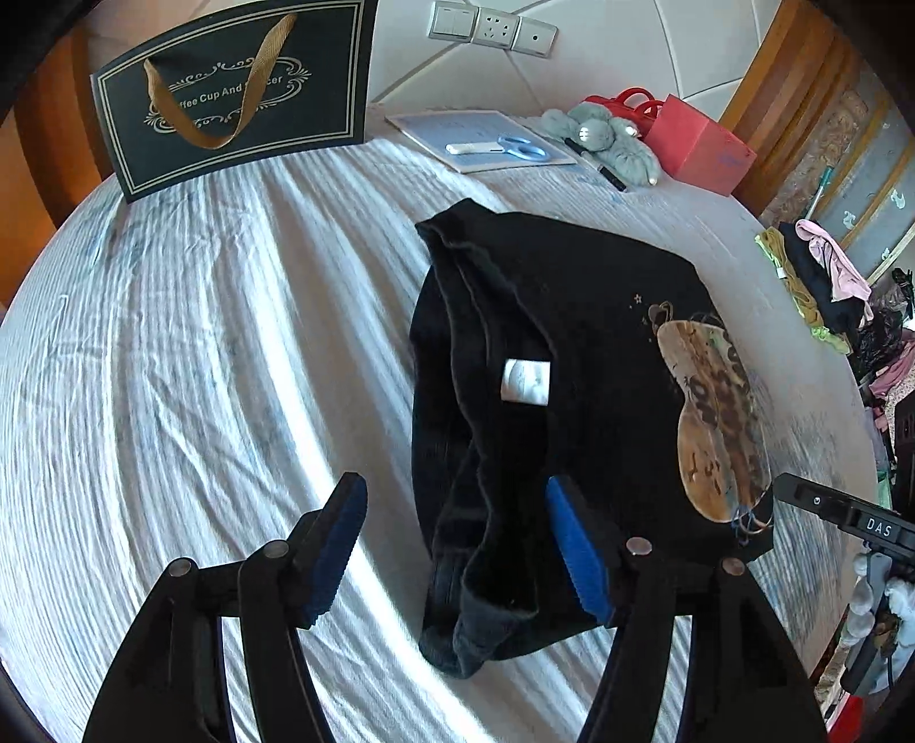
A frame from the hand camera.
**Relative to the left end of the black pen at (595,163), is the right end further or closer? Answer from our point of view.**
closer

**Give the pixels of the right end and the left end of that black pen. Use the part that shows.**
(625,190) and (564,138)

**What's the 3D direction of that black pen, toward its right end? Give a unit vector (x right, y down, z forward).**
[0.41, 0.84, -0.36]

